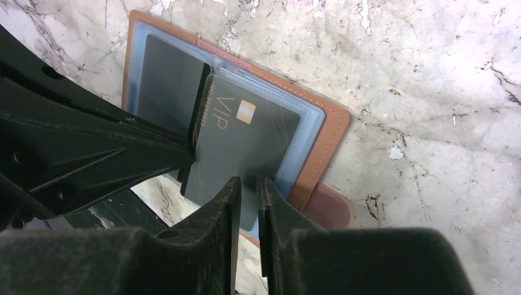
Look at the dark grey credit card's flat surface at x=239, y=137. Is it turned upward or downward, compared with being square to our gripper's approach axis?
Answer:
up
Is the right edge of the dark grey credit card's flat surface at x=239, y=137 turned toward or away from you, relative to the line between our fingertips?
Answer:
toward
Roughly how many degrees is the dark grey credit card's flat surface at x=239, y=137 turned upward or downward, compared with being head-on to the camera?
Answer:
16° down
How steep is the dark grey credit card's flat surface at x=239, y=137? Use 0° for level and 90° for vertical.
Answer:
6°
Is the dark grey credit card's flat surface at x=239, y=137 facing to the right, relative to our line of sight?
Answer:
no
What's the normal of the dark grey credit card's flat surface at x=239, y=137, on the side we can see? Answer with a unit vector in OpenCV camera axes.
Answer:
[-0.43, 0.26, -0.86]
